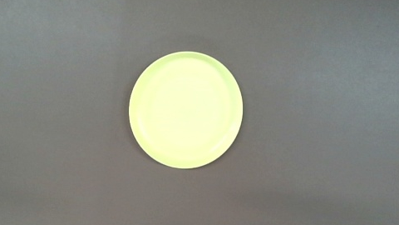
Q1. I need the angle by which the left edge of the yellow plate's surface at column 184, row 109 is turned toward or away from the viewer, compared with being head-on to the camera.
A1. 1 degree toward the viewer.

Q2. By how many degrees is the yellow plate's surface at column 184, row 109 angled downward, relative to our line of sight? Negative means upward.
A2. 3

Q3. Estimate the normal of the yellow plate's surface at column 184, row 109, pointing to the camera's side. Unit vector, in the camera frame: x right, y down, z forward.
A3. [0.06, 0.06, -1.00]

